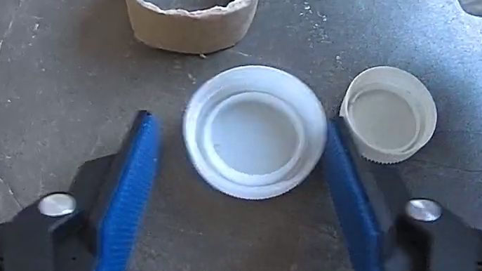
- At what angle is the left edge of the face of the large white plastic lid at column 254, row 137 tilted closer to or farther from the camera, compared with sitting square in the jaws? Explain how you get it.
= Normal (right, down, forward): (-0.04, -0.26, -0.96)
Line between the fingertips: (1.00, 0.00, 0.02)
Result: Farther from the camera by 4°
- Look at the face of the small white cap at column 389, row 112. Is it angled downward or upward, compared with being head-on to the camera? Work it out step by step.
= Normal (right, down, forward): (0.06, -0.39, -0.92)
Result: Upward
